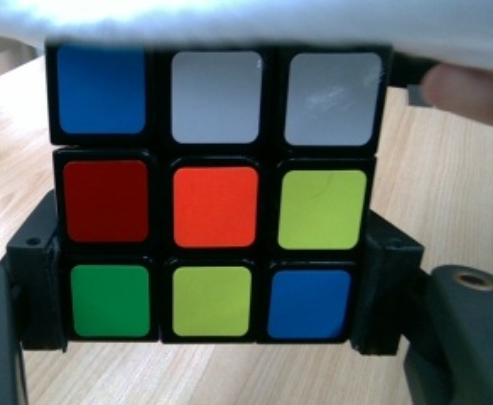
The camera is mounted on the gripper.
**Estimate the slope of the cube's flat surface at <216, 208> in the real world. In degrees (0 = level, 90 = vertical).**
66°

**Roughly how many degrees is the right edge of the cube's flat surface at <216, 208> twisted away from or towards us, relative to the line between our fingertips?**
1° towards

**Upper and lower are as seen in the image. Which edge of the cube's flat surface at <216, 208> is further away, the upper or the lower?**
lower

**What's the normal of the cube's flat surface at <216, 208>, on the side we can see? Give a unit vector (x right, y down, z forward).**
[0.20, 0.29, -0.93]

